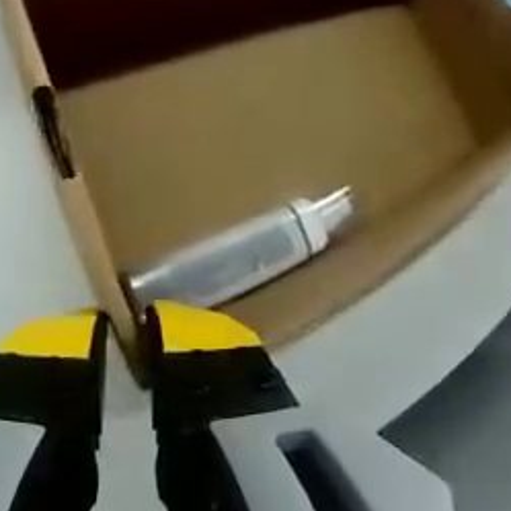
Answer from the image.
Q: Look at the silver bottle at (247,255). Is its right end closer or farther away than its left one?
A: farther away
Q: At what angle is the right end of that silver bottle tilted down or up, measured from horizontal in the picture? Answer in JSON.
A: {"direction": "up", "degrees": 24}
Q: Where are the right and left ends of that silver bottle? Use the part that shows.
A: (355,202) and (134,300)
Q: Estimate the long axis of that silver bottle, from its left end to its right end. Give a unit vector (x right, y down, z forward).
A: [0.84, -0.37, 0.39]
